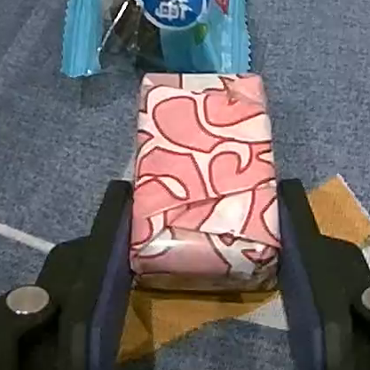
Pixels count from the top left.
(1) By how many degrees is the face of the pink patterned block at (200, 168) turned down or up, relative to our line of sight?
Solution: 25° up
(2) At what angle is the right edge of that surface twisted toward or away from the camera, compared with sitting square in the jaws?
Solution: 1° away
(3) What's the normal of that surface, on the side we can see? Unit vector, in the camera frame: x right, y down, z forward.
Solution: x=-0.01, y=-0.40, z=-0.92
